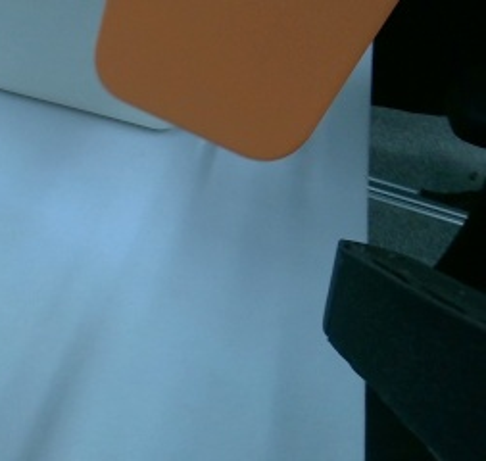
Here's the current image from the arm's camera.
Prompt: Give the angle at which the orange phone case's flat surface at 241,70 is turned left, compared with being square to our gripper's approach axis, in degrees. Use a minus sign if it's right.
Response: 29

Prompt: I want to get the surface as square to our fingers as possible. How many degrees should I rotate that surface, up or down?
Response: Turn it up by 16 deg.

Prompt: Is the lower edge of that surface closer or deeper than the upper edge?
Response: Deeper.

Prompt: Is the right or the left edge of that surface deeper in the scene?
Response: Left.

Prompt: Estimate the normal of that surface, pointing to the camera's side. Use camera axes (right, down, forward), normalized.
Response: x=-0.16, y=0.49, z=-0.85

